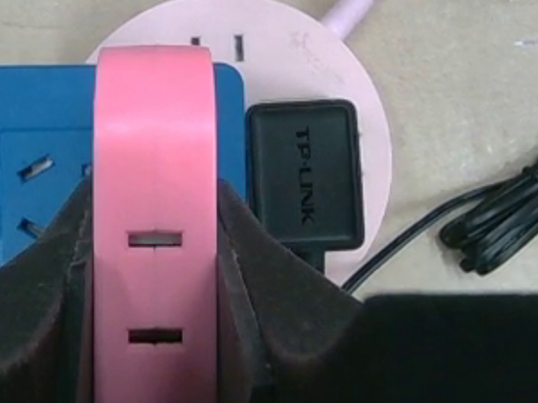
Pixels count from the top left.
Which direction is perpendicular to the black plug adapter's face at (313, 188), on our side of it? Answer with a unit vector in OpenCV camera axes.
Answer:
(0.06, 0.10, -0.99)
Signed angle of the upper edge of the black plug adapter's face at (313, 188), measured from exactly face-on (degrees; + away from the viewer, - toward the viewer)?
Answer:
-5
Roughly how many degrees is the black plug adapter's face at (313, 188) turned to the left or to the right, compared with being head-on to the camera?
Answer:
To the right by 7 deg.
